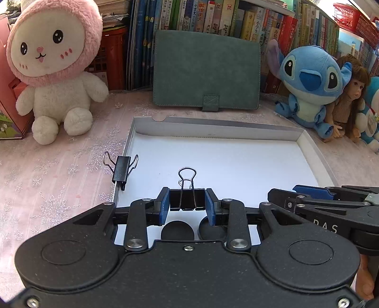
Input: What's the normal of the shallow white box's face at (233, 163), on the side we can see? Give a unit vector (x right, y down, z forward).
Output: [0.13, -0.65, -0.75]
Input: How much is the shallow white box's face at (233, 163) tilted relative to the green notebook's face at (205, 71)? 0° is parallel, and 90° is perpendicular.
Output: 60 deg.
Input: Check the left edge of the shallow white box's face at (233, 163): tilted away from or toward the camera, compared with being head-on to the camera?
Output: Toward the camera.
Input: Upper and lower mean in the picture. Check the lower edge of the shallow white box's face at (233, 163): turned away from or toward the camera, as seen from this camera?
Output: Toward the camera.
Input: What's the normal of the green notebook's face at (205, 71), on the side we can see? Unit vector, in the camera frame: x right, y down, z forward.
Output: [0.18, 0.32, -0.93]
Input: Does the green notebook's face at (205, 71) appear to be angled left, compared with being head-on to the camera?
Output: No.
